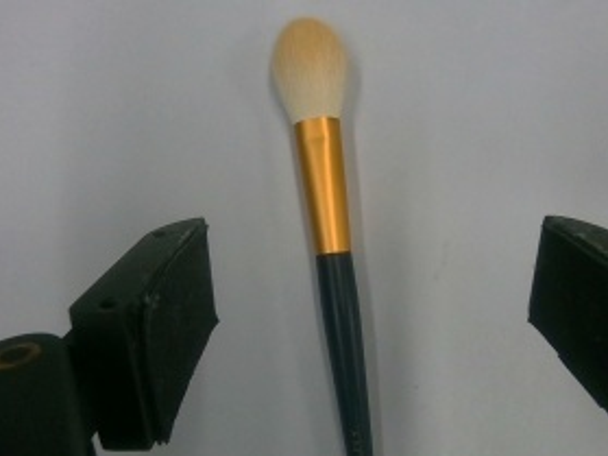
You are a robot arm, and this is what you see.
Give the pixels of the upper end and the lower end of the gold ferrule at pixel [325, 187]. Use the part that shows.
[316, 119] and [335, 253]
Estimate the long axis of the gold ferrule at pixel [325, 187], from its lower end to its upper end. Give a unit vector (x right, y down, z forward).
[-0.14, -0.99, 0.10]
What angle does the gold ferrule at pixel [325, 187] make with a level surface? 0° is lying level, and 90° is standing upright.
1°
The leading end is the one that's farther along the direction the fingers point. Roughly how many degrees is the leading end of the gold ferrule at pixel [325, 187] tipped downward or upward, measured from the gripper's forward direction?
71° upward
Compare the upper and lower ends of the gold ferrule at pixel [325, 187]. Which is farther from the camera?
the upper end
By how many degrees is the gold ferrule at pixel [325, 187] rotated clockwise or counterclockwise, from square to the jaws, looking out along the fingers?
9° counterclockwise
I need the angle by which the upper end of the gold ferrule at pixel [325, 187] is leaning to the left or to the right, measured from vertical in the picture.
8° to the left
